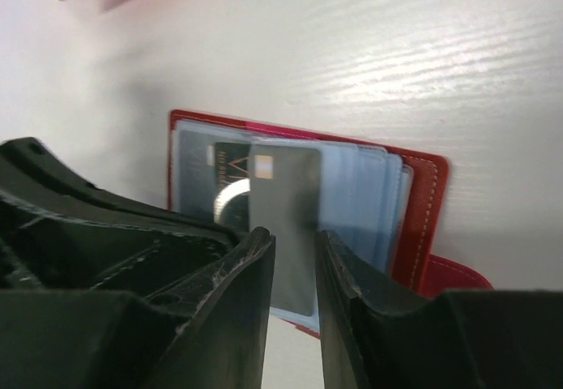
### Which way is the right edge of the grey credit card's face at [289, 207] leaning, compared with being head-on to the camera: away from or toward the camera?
toward

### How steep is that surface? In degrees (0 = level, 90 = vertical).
4 degrees

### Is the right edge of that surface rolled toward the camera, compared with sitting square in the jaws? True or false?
true

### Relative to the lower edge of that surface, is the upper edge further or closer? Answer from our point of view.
closer

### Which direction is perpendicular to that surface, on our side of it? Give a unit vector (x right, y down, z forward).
(-0.53, 0.14, -0.84)

